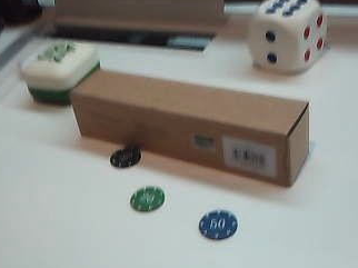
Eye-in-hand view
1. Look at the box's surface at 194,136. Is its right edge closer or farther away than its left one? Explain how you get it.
Normal (right, down, forward): [-0.50, 0.53, -0.68]
Result: closer
